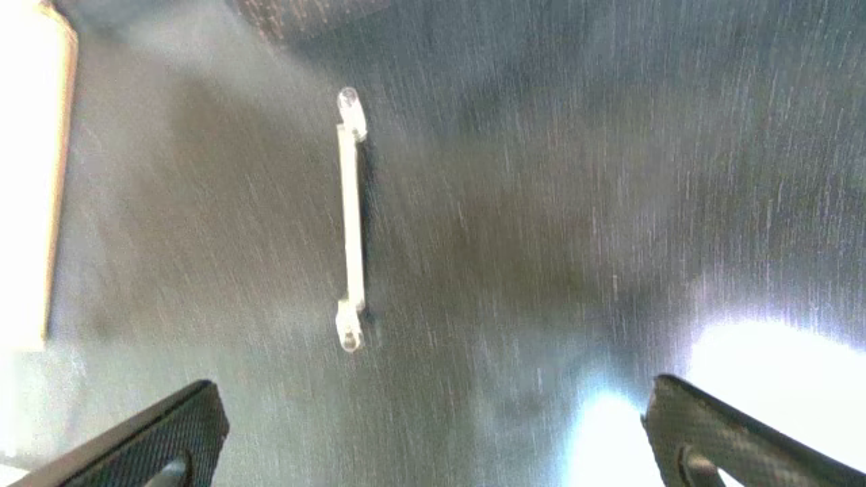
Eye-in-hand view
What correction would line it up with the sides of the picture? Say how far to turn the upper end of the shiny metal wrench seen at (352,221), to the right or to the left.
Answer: Turn it 1° right.
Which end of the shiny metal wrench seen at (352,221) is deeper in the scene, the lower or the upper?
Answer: Upper.
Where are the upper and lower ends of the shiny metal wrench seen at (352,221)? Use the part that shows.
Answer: (349,87) and (354,351)
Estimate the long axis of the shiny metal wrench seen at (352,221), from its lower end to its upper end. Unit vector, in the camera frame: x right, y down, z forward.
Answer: x=-0.06, y=-0.98, z=0.21
